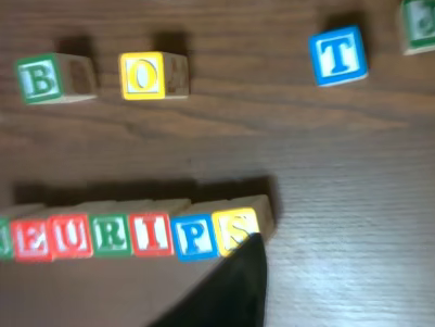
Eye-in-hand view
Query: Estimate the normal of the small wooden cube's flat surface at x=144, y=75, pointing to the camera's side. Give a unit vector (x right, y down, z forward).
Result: x=-0.42, y=0.20, z=-0.88
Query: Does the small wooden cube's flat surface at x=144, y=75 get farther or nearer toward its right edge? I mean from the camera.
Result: nearer
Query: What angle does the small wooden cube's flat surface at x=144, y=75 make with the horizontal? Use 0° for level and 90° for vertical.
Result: 1 degree
